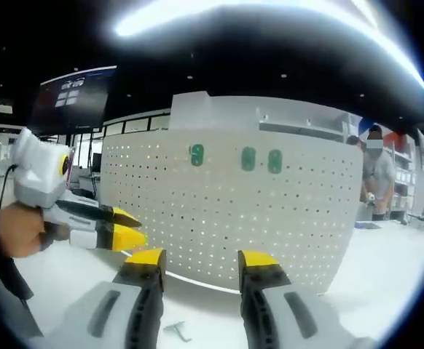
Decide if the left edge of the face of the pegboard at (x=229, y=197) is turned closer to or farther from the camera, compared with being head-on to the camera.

farther

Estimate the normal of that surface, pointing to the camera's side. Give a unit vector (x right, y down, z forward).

(-0.27, 0.01, -0.96)

